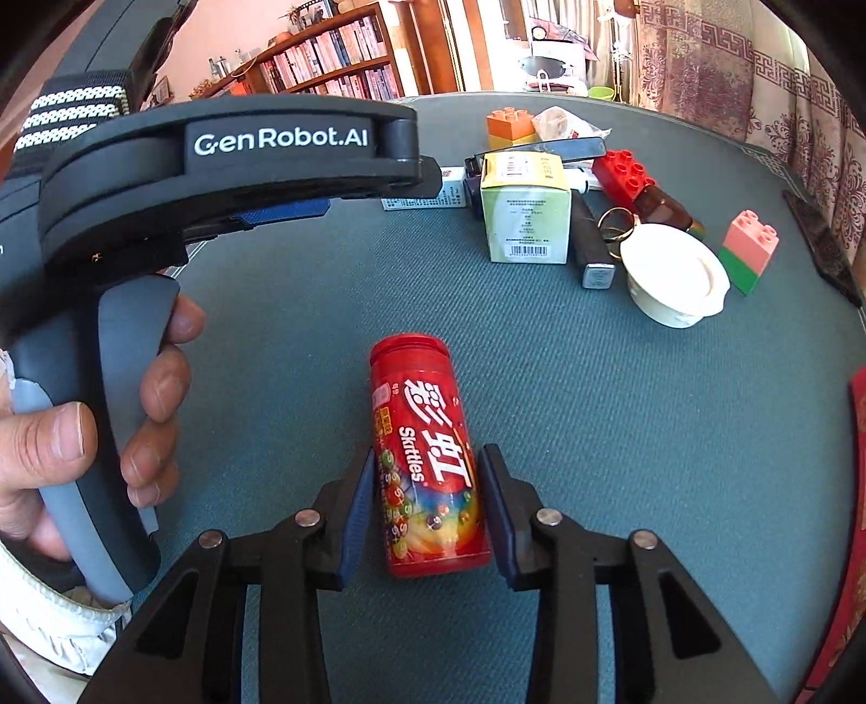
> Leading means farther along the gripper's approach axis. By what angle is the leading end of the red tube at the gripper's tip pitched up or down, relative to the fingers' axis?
Up by 42°.
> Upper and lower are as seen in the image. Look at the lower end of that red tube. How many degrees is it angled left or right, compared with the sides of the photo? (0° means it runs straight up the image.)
Right by 9°.
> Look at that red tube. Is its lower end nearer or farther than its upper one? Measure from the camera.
Nearer.
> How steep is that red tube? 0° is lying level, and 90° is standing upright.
0°.
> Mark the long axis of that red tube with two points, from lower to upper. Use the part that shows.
column 440, row 573 and column 404, row 333
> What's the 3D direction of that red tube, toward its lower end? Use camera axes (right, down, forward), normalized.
(0.16, 0.80, -0.58)
